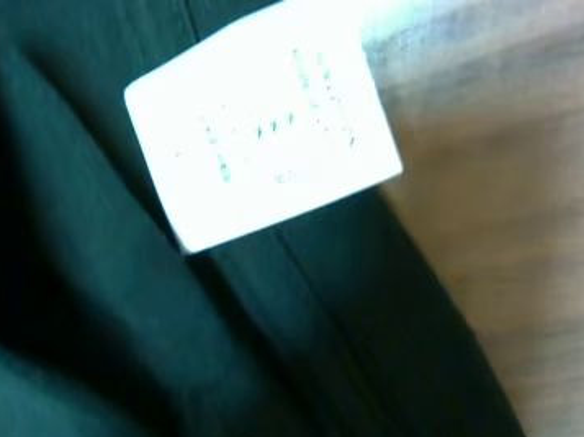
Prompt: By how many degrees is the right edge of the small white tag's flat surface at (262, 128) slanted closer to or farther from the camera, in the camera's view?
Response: 7 deg closer

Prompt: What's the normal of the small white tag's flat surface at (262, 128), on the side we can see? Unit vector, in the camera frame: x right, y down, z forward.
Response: x=-0.07, y=0.09, z=-0.99

